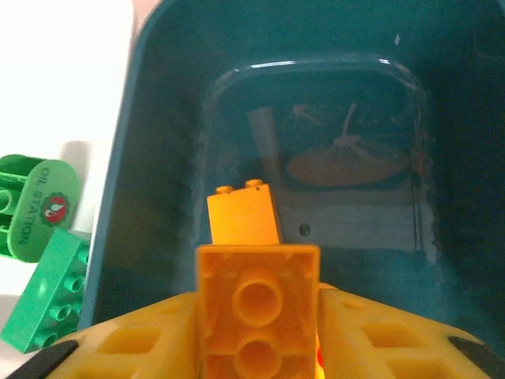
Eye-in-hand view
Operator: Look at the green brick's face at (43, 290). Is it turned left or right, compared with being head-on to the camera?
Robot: left
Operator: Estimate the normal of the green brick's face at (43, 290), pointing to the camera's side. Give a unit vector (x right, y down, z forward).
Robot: (-0.16, -0.26, -0.95)
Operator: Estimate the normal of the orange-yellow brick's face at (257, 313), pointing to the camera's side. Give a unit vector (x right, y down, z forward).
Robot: (0.00, 0.03, -1.00)
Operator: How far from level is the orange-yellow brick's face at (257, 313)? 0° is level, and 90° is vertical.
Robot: 20 deg
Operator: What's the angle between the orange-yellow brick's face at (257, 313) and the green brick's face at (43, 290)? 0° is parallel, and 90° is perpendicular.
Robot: 20 deg
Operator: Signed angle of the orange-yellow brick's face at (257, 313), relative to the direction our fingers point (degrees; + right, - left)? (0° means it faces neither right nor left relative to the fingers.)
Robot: 1
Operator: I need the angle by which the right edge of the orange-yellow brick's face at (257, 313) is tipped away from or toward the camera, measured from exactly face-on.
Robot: away by 1 deg
